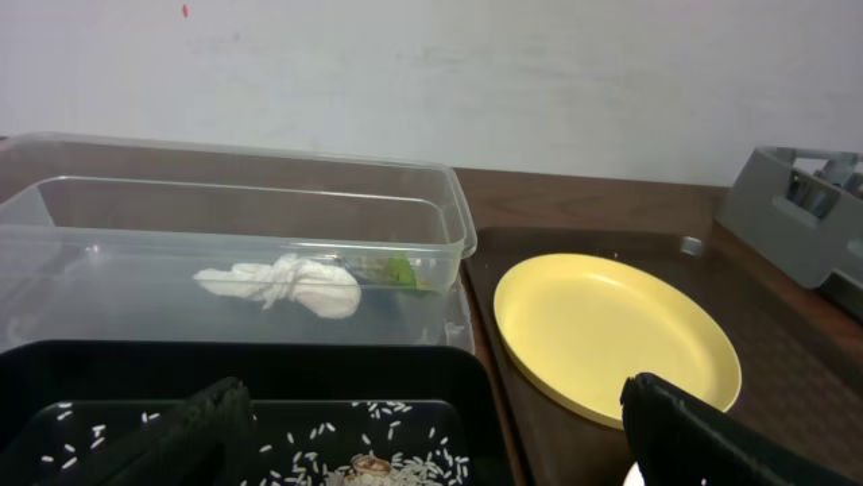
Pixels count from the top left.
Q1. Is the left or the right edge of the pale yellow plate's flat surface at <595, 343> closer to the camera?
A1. The left edge.

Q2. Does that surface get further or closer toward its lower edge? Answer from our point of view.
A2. Closer.

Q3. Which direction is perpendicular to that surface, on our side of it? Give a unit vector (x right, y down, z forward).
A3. (0.13, -0.82, -0.56)

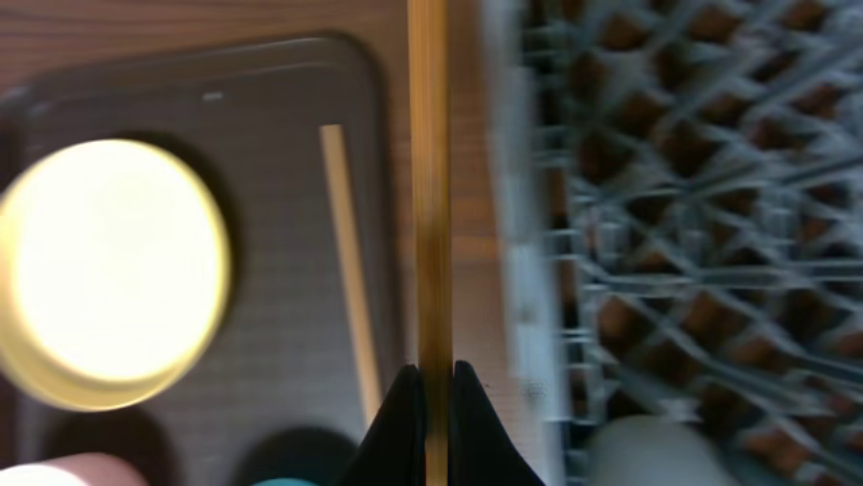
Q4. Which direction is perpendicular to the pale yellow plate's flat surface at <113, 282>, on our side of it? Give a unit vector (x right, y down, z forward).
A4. (-0.09, -0.05, -0.99)

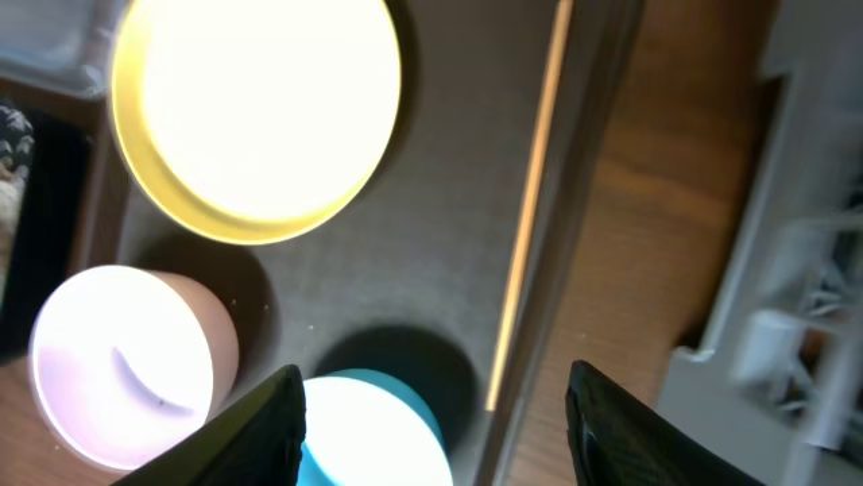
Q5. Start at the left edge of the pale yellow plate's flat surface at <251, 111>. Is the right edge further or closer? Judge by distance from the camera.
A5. Closer.

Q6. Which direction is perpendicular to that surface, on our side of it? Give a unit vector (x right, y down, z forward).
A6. (-0.14, 0.07, -0.99)

